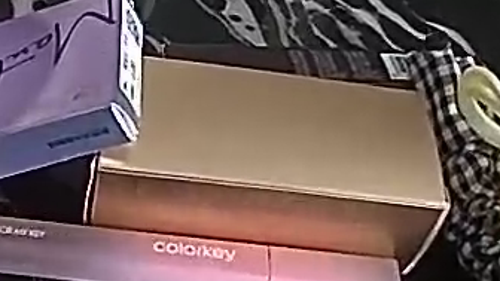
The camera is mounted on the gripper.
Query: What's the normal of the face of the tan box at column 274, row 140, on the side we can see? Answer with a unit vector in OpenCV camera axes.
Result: [0.22, -0.62, -0.76]
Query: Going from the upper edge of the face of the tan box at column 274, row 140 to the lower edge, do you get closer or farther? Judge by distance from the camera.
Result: closer
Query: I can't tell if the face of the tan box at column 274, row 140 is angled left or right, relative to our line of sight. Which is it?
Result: right
